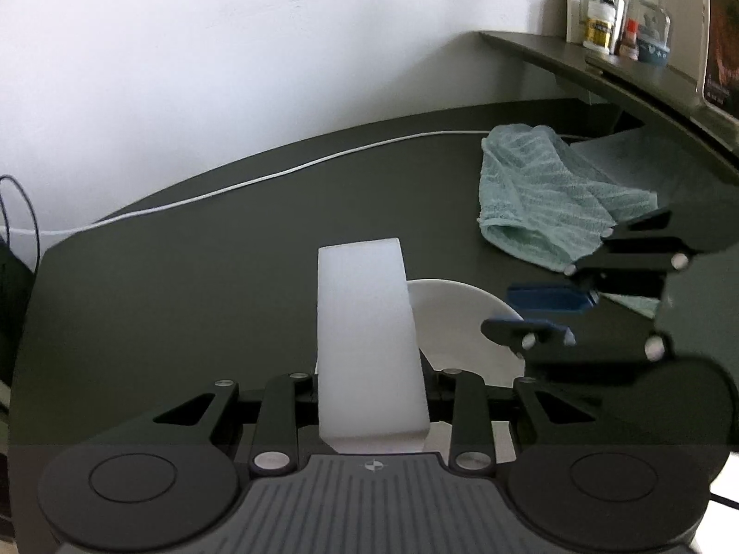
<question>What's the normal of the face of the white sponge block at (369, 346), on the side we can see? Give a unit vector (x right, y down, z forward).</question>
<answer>[-0.03, -0.57, -0.82]</answer>
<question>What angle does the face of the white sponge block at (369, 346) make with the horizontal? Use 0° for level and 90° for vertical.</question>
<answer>5 degrees</answer>
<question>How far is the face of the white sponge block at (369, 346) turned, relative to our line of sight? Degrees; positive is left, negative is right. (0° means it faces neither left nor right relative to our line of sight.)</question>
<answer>2</answer>
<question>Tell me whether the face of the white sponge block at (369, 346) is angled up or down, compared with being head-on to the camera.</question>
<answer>up</answer>
